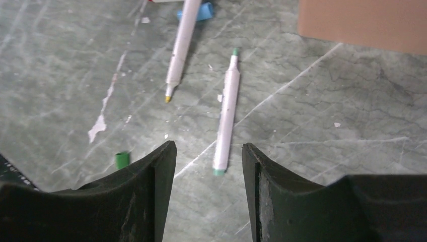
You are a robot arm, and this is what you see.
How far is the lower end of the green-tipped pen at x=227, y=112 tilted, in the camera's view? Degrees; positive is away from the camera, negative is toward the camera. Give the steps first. Ends: lower x=219, y=175; upper x=235, y=48
Axis, upper to lower (right, down, forward): x=-0.12, y=0.98, z=0.16
Result: 7
